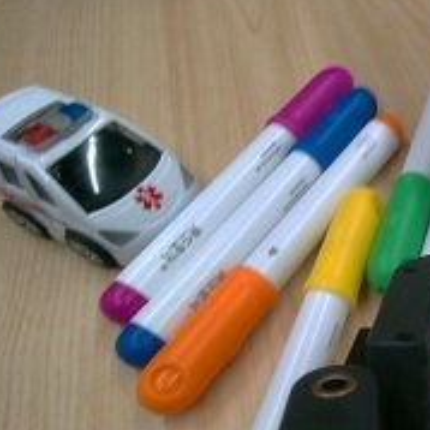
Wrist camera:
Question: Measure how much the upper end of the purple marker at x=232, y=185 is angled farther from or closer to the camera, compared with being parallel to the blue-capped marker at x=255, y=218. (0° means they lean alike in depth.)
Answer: farther by 1°

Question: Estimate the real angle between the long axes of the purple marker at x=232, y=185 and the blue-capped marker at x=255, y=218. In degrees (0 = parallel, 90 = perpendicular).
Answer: 2°

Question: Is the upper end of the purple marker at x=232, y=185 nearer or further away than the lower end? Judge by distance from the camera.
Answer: further away

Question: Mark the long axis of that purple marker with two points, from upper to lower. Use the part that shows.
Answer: x=344, y=68 and x=107, y=317

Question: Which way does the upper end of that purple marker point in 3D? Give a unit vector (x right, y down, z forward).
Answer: (0.60, -0.71, 0.36)

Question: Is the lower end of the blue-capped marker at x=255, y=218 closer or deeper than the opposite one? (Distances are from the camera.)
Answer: closer

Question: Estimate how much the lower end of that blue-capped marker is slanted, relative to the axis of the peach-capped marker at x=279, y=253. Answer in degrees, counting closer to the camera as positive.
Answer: -2

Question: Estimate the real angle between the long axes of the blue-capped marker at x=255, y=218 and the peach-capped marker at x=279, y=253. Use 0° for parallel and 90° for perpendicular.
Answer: 2°

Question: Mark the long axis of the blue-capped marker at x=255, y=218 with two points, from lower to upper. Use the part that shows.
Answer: x=122, y=359 and x=372, y=94

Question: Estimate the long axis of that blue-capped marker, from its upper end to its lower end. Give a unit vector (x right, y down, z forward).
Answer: (-0.63, 0.69, -0.35)

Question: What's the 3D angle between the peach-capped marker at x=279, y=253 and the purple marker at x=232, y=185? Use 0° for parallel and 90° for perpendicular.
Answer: 1°

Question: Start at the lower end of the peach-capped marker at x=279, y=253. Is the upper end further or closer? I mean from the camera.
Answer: further

